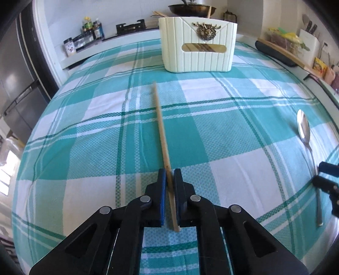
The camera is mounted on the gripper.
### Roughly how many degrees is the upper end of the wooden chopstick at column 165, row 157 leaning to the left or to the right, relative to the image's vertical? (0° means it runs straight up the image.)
To the left by 9 degrees.

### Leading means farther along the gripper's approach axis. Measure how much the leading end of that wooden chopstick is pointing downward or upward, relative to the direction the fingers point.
Upward by 38 degrees.

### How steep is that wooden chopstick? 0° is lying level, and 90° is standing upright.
0 degrees.

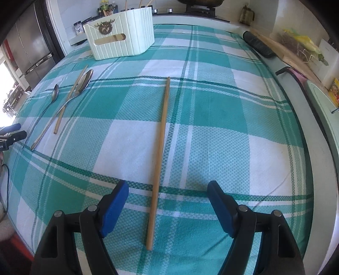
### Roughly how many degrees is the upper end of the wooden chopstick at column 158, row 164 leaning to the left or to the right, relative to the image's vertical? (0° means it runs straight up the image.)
To the right by 7 degrees.

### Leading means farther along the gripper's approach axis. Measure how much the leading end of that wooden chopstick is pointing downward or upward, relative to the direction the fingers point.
Upward by 49 degrees.

